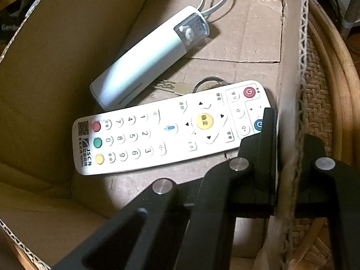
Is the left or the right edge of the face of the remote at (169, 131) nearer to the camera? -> The right edge.
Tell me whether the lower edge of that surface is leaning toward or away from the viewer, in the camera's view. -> Toward the viewer.
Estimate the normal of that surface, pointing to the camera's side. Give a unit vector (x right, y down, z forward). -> (-0.23, -0.19, -0.95)
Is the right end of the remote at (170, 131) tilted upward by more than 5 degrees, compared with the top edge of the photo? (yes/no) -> Yes.
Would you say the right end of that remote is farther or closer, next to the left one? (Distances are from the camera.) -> Closer.
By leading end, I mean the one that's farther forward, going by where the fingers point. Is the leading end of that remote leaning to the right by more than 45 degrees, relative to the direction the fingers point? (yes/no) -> Yes.
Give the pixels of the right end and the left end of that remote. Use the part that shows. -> (270, 104) and (70, 151)
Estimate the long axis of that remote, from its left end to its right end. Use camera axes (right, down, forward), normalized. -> (0.95, -0.25, -0.18)
